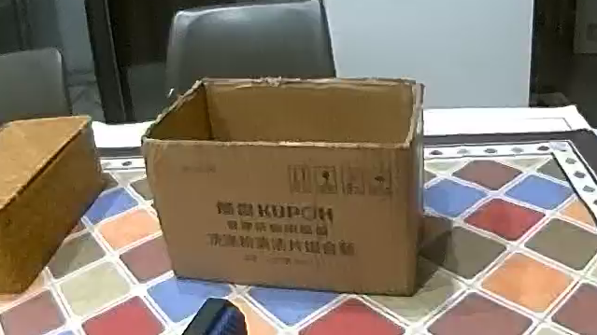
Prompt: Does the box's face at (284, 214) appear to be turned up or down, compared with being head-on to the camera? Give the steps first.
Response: Normal (right, down, forward): x=-0.26, y=0.49, z=-0.83
Result: Down.

